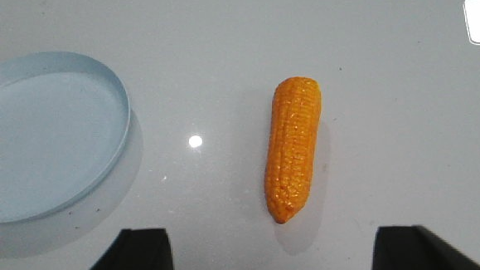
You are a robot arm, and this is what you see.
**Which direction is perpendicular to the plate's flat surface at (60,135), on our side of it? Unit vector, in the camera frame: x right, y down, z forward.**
[-0.07, -0.54, -0.84]

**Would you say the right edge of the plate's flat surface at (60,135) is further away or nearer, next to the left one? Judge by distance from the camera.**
nearer

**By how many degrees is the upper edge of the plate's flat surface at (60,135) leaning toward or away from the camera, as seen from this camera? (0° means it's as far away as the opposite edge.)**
36 deg away

